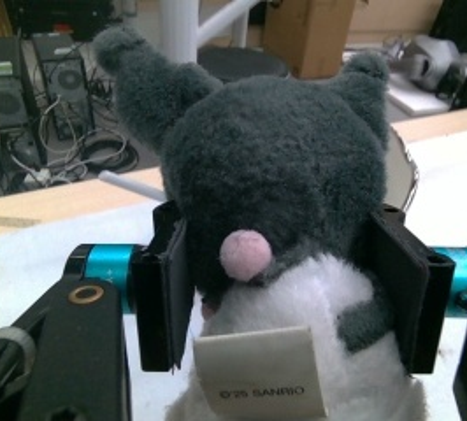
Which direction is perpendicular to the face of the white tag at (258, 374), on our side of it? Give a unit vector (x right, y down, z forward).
x=-0.09, y=0.15, z=-0.98
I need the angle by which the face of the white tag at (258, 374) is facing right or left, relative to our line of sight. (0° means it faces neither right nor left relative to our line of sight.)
2° left
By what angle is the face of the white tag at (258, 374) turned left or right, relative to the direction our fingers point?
5° left
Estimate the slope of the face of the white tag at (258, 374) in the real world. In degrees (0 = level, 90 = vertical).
59°
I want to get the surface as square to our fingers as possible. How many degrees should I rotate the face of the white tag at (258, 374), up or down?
turn it 9° down
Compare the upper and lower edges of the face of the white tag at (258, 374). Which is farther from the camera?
lower
